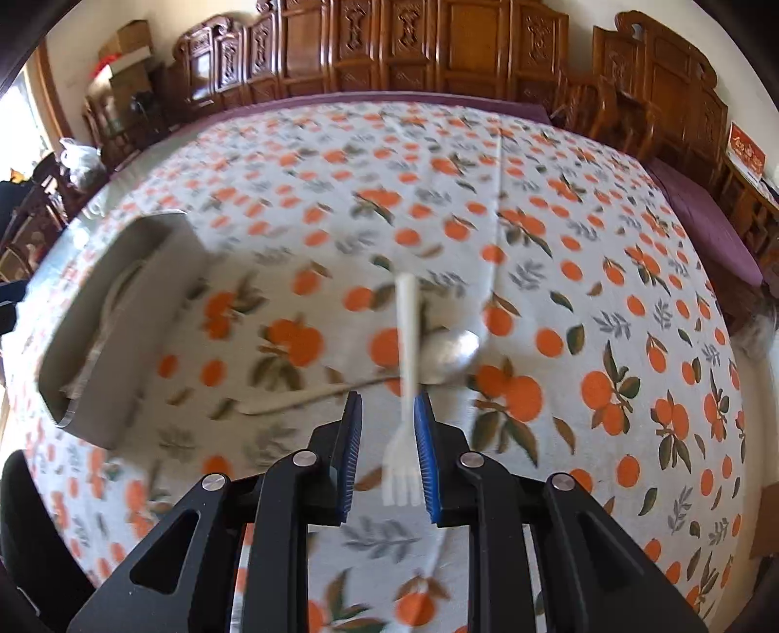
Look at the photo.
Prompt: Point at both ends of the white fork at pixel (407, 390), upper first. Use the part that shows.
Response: (411, 273) and (400, 505)

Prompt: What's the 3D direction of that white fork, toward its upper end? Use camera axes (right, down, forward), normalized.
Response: x=0.06, y=-0.86, z=0.51

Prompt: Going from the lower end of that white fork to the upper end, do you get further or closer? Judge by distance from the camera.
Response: Further

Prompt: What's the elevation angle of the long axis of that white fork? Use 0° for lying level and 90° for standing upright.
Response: 4 degrees

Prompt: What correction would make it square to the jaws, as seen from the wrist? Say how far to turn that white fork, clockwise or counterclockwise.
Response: Turn it CCW by 5 degrees

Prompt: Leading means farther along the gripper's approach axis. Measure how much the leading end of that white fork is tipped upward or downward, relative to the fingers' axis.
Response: Up by 47 degrees

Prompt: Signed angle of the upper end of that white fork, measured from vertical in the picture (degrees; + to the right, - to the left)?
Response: 3

